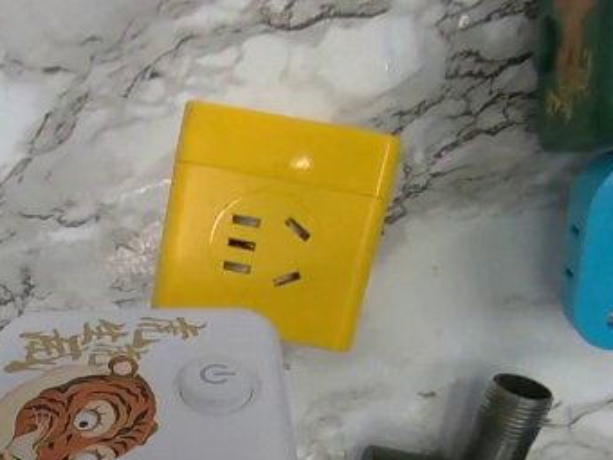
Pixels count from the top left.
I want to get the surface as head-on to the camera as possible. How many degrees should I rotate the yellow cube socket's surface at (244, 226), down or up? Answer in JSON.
{"turn": "up", "degrees": 2}
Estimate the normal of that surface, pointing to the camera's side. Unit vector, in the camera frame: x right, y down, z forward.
(0.03, 0.04, -1.00)
